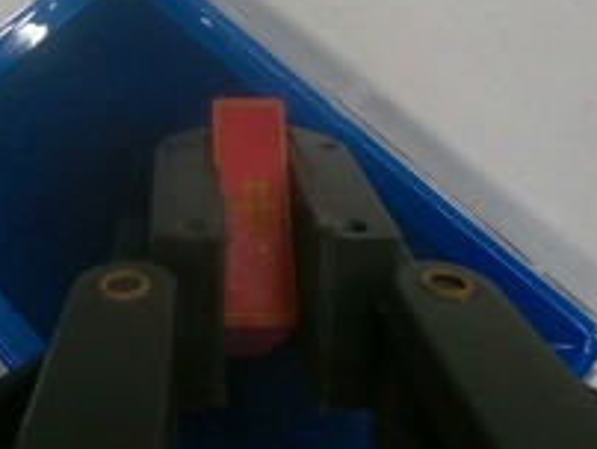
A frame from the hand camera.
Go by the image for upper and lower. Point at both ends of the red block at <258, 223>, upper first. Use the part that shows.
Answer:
<252, 97> and <265, 355>
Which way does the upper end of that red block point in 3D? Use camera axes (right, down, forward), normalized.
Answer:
(-0.07, -0.94, 0.34)
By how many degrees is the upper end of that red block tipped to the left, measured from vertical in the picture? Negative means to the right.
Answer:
3
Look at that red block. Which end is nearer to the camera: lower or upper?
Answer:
lower
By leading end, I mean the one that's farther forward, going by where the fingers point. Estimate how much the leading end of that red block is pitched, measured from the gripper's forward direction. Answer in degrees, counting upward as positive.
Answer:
45
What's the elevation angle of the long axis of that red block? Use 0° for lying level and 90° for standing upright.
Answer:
5°
